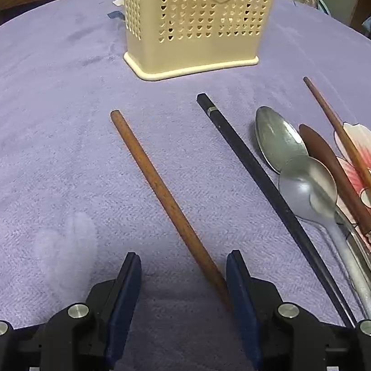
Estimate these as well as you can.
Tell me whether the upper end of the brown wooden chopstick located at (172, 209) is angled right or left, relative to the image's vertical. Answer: left
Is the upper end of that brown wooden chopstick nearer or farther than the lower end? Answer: farther
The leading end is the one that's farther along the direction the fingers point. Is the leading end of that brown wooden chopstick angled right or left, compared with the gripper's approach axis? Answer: left
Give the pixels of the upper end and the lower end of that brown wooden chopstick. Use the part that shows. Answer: (113, 110) and (233, 306)
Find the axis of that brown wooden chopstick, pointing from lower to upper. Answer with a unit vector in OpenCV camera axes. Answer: [-0.49, -0.72, 0.48]
